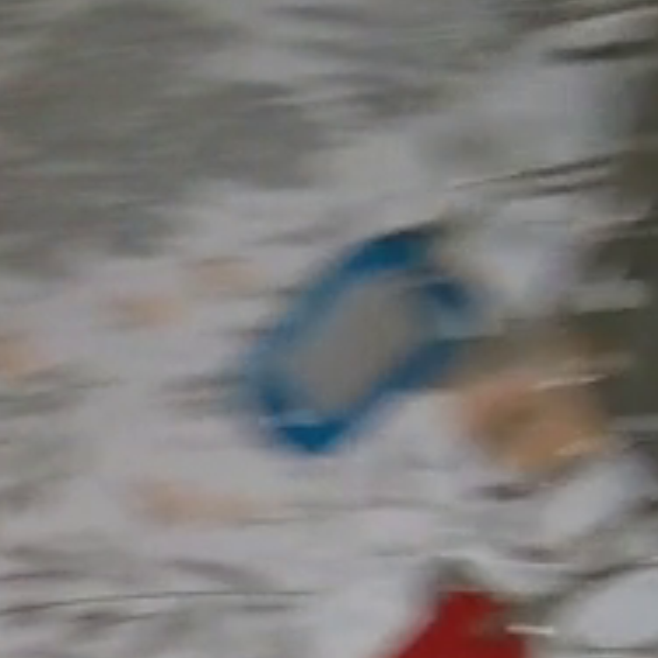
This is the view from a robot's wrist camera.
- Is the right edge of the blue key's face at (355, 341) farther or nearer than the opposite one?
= farther
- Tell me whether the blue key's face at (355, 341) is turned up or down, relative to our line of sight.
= up
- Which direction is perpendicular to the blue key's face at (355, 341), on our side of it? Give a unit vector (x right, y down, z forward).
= x=0.35, y=-0.71, z=-0.61
